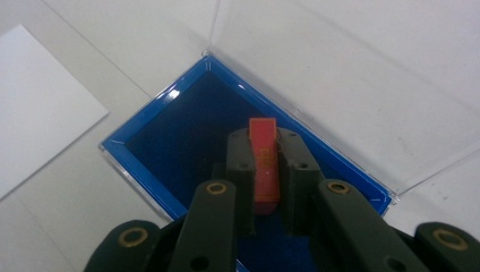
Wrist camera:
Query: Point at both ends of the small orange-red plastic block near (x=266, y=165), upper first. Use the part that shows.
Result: (x=261, y=117) and (x=270, y=214)
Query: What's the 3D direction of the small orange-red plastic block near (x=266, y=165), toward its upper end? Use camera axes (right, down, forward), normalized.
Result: (-0.04, -0.90, 0.44)
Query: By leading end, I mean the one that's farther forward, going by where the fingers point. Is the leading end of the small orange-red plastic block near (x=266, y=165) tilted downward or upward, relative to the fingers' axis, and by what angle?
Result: Up by 46 degrees
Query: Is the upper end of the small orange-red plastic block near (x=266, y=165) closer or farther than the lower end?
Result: Farther
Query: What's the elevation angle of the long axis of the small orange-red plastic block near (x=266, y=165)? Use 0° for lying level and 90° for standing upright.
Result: 4 degrees
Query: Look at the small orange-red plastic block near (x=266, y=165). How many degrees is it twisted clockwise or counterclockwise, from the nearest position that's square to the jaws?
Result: CCW by 3 degrees
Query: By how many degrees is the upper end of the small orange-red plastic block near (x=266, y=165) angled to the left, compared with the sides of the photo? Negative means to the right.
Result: 5
